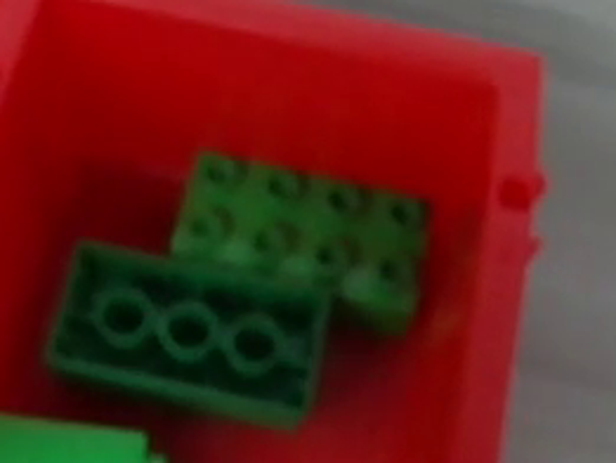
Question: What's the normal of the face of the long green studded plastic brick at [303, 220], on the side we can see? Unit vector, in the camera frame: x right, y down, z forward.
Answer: [0.05, -0.31, -0.95]

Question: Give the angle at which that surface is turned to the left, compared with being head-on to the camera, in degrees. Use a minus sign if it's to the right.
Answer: -3

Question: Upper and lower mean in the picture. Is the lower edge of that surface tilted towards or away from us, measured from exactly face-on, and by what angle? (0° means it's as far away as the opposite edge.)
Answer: 19 deg towards

